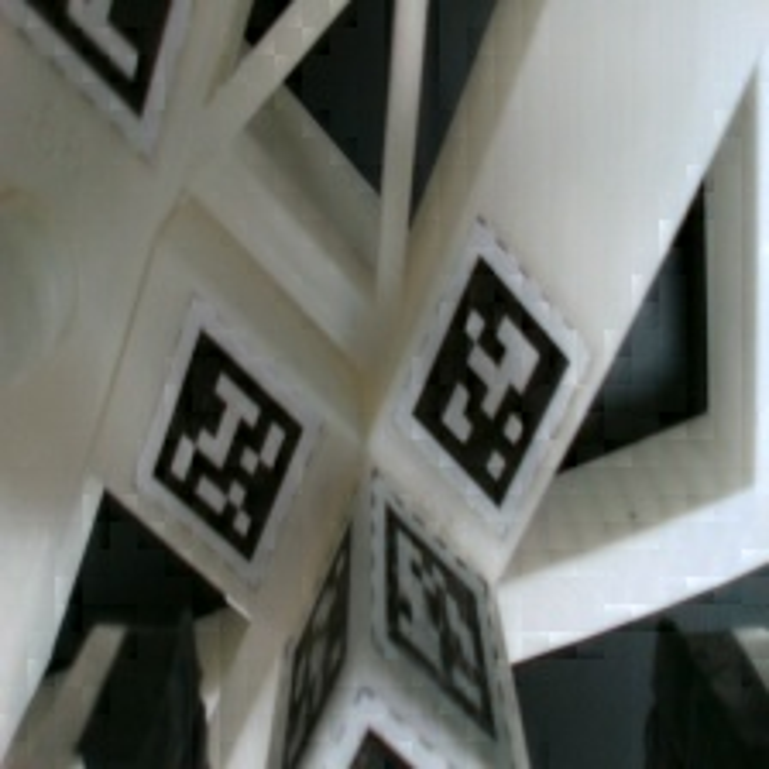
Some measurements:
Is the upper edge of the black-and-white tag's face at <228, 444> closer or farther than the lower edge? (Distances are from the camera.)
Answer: Closer
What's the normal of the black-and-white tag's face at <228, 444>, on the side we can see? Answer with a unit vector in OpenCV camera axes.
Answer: (0.00, 0.40, -0.92)
